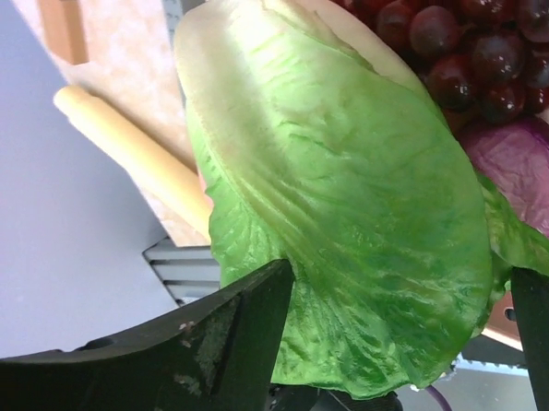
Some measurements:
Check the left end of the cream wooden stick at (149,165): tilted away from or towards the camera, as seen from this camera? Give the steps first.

Ends: left (61,88); right (220,227)
Axis, right to left (right, down, forward): [-0.71, -0.63, 0.32]
Result: Away

